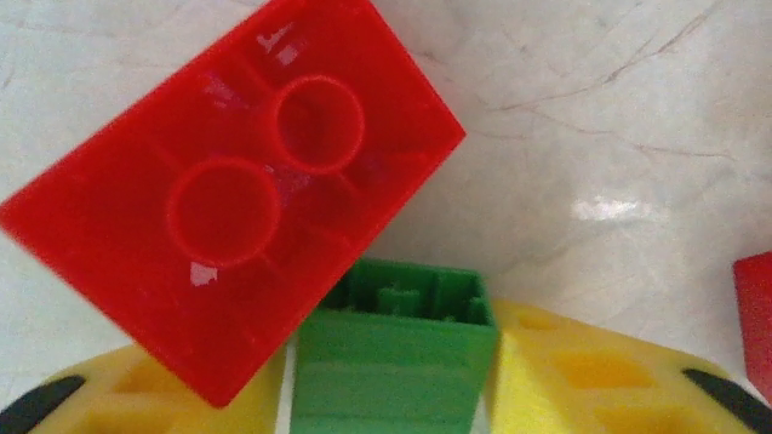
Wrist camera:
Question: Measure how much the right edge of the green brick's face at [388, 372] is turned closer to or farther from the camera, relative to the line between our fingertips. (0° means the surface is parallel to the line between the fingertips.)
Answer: 5 degrees farther from the camera.

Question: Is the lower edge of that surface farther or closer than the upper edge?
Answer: Farther.

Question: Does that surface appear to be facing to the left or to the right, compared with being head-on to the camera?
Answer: To the right.

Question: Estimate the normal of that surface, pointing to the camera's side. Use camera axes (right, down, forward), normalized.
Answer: (0.10, 0.46, -0.88)

